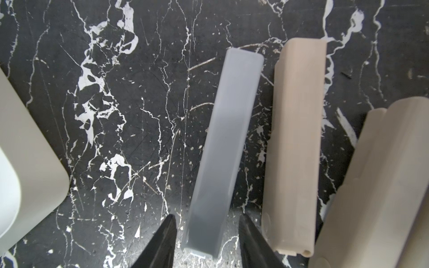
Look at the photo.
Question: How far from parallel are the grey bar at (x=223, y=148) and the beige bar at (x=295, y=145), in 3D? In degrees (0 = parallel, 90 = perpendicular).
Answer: 10°.

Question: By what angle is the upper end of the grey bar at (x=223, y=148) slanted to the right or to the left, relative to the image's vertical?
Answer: Right by 14°.

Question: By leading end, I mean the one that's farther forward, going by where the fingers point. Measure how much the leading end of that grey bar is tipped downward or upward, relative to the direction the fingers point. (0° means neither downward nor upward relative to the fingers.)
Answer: Up by 60°.

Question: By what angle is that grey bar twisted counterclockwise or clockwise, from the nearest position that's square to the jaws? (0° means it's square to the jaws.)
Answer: CW by 17°.

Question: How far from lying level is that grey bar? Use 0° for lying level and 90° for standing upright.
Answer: 0°.

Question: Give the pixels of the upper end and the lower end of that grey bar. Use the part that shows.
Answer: (x=247, y=50) and (x=196, y=254)

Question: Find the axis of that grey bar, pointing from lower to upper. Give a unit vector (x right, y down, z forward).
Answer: x=0.26, y=-0.96, z=0.08

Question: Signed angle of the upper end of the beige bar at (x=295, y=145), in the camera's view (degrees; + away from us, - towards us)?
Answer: 1

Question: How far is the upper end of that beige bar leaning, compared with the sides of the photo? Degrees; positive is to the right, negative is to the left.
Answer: 5

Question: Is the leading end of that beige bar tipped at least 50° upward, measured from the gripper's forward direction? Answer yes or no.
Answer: Yes.

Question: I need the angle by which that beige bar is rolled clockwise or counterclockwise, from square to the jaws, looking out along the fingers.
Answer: CW by 6°.

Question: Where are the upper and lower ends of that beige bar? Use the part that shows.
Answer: (x=304, y=36) and (x=285, y=255)

